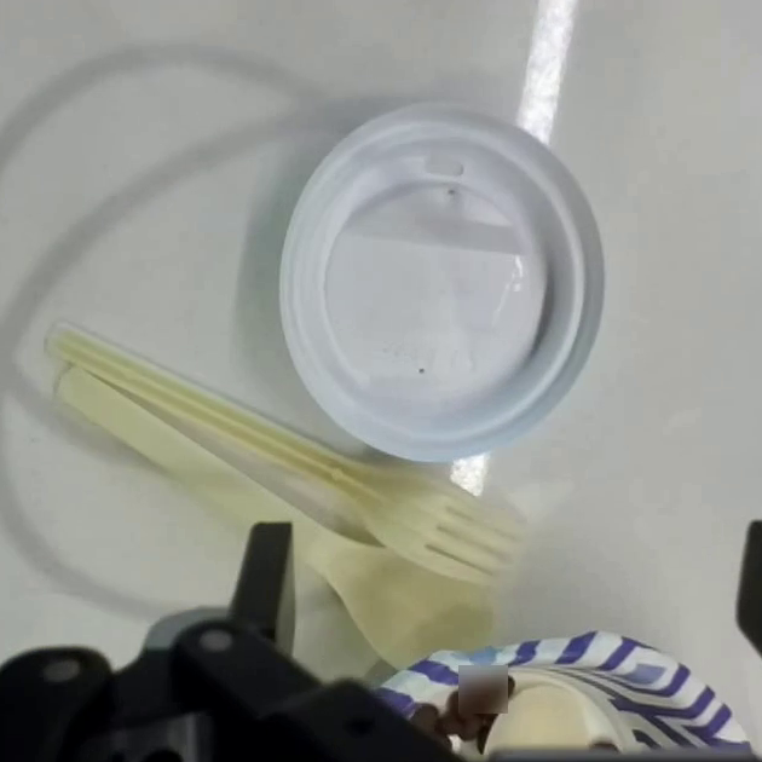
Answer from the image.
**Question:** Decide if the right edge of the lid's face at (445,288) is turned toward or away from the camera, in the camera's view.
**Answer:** Away

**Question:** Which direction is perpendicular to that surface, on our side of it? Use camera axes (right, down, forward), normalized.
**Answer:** (0.19, 0.11, -0.98)

